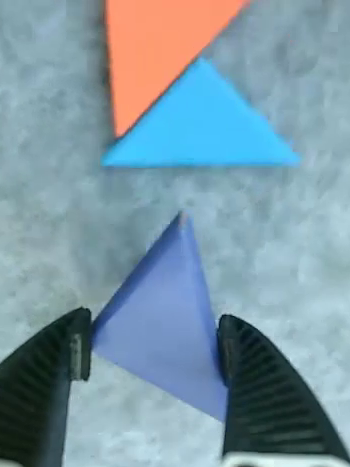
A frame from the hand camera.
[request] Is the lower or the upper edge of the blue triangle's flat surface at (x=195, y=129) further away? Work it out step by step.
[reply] Normal (right, down, forward): (0.02, 0.49, -0.87)
Result: Lower.
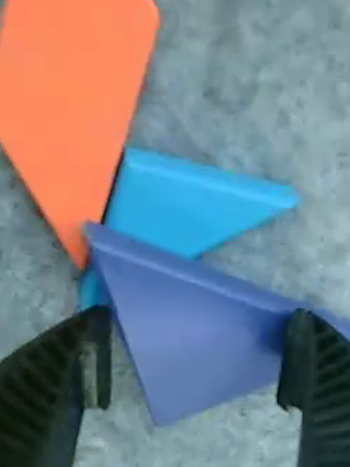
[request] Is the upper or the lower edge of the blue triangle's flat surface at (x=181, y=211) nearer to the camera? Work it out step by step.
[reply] Normal (right, down, forward): (0.08, 0.40, -0.91)
Result: Upper.
